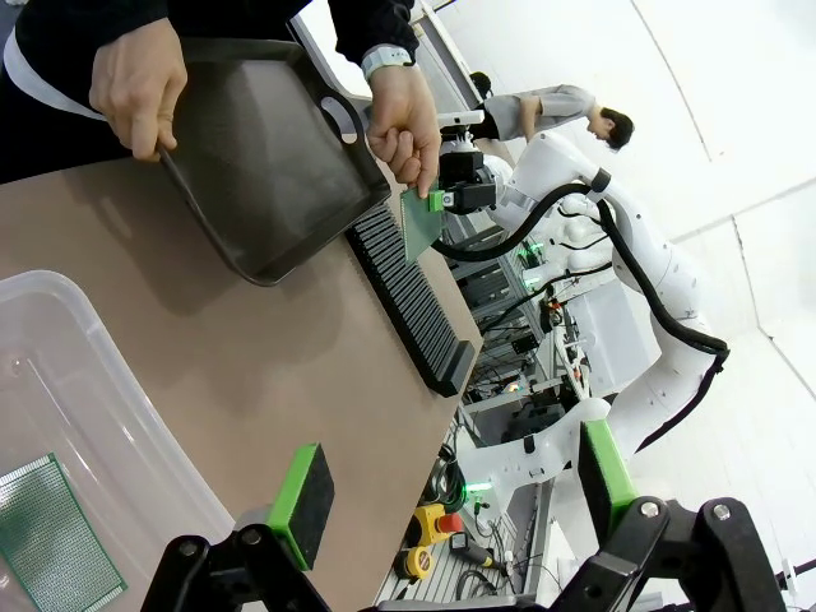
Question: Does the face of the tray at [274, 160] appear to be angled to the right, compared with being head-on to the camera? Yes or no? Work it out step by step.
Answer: Normal (right, down, forward): x=0.83, y=-0.27, z=-0.48
Result: yes

